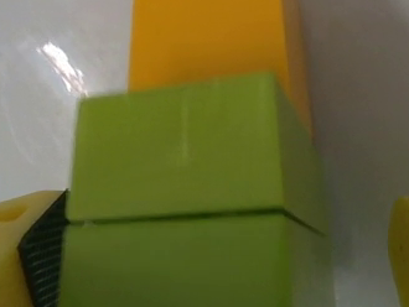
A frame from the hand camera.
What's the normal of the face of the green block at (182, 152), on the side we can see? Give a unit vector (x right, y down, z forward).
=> x=-0.28, y=-0.13, z=-0.95
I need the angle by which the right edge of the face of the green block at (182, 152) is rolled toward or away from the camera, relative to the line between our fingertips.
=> Toward by 13°.
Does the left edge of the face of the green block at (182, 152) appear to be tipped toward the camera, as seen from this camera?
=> No.
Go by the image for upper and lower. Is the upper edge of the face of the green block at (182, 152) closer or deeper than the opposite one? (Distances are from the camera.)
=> Deeper.
